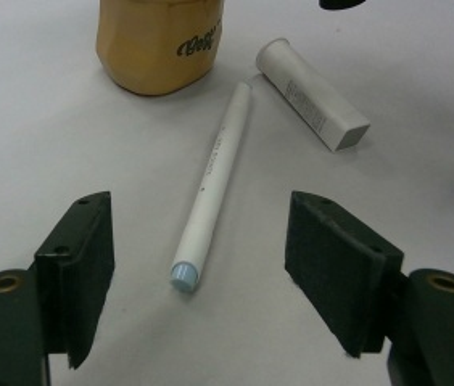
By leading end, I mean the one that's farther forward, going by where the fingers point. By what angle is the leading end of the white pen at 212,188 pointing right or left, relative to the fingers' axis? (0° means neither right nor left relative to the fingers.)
20° right
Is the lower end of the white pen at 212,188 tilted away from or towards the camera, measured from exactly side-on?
Towards
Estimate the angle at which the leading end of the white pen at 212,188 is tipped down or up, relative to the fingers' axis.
31° up
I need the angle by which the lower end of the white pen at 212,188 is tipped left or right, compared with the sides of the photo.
18° left
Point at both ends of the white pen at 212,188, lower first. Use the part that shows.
179,290 and 246,83
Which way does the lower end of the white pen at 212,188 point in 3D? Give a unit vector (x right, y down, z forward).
(-0.20, 0.73, -0.65)
